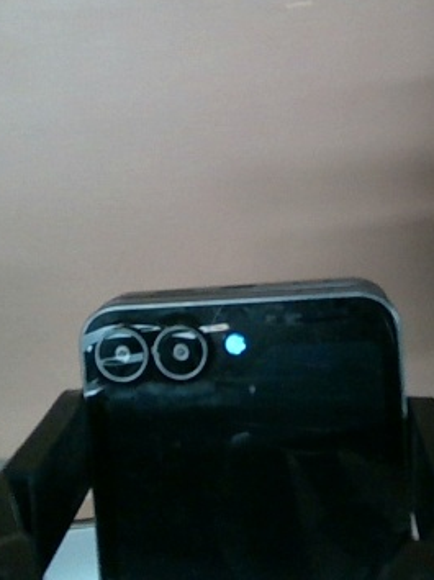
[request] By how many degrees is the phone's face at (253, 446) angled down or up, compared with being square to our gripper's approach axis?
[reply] 3° up.
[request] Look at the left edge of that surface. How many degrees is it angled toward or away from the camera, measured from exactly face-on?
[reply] 7° away from the camera.
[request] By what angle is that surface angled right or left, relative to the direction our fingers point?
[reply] 3° left.
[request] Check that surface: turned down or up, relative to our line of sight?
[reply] Down.
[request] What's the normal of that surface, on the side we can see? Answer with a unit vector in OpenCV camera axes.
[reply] (-0.16, 0.22, -0.96)
